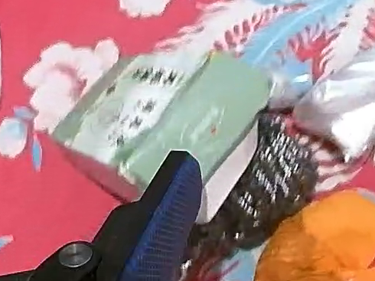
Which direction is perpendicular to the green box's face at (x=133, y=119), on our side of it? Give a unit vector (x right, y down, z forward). [-0.48, -0.56, -0.67]
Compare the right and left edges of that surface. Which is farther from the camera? Left
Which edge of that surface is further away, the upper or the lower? Upper
